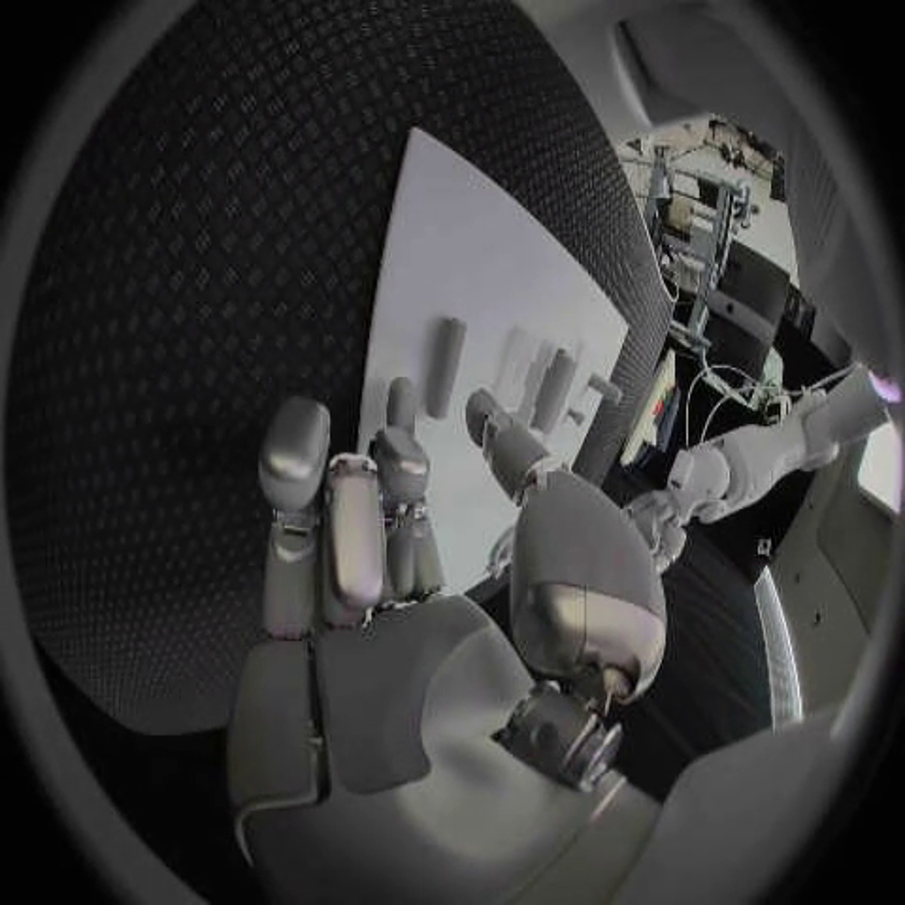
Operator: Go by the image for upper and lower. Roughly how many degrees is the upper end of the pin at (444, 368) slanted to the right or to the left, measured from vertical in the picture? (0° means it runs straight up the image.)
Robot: 12 deg to the right
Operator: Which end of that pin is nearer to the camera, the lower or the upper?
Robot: the upper end
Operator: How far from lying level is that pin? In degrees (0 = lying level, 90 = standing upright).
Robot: 3 deg
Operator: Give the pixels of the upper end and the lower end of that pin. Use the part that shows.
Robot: (454, 318) and (433, 418)
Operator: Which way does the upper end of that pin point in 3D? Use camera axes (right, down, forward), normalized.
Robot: (0.26, -0.87, -0.42)
